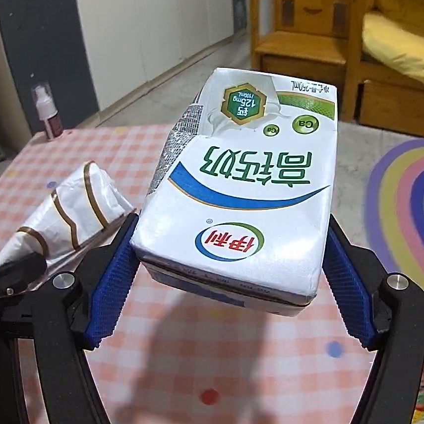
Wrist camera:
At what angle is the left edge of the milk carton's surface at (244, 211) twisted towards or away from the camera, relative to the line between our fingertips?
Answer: 3 degrees away from the camera
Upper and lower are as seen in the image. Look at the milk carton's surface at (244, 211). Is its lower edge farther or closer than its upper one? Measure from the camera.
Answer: closer
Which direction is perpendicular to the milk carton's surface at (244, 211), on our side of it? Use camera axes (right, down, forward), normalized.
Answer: x=-0.10, y=-0.52, z=-0.85
